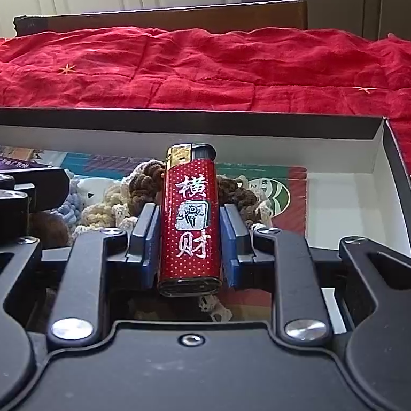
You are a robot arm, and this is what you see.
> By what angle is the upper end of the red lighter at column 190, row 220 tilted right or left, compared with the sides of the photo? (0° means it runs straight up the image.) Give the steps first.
Ends: upper column 190, row 144; lower column 190, row 296
Result: 0°
